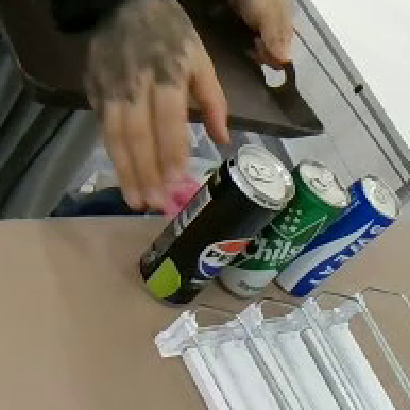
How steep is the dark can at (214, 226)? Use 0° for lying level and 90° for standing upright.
85°

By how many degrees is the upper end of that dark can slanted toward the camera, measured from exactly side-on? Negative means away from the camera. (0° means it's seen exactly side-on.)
31

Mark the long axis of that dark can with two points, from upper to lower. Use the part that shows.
(280, 161) and (150, 293)

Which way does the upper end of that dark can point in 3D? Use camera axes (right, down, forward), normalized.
[0.60, -0.63, -0.49]

